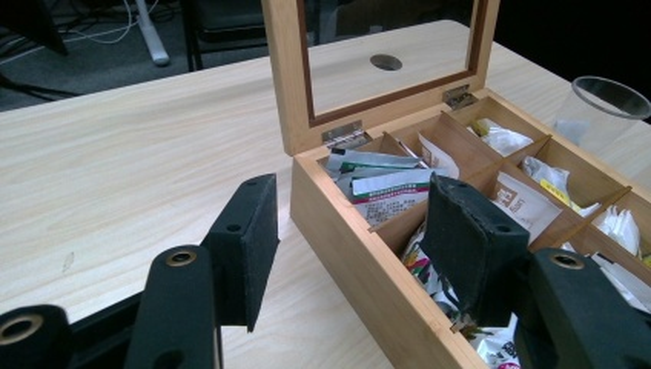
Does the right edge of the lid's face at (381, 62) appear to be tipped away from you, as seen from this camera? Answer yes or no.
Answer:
yes
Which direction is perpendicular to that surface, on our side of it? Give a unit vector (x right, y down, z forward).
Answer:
(0.53, 0.29, -0.80)
